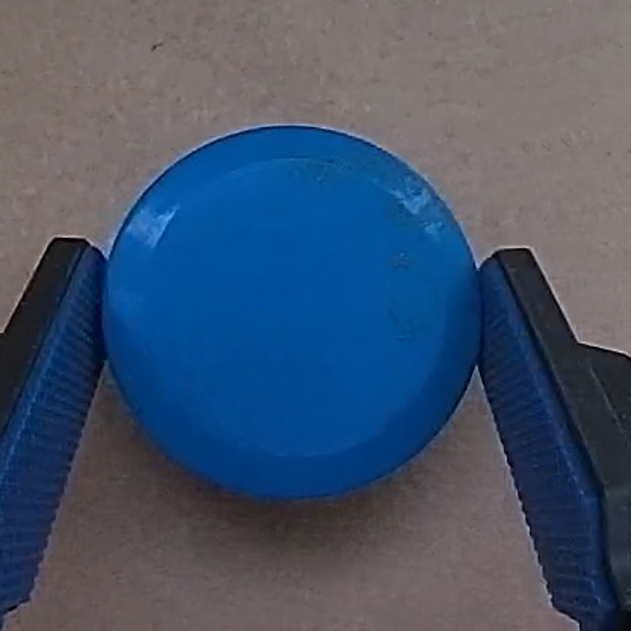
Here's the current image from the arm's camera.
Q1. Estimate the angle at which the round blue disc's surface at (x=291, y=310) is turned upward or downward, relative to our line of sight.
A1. 0°

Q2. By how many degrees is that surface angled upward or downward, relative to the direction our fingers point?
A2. 34° up

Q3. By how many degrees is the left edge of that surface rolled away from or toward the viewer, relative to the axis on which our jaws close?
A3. 4° toward

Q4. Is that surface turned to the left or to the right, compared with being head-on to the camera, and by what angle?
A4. 5° right

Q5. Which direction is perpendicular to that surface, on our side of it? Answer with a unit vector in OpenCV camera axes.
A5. [0.12, 0.00, -0.99]

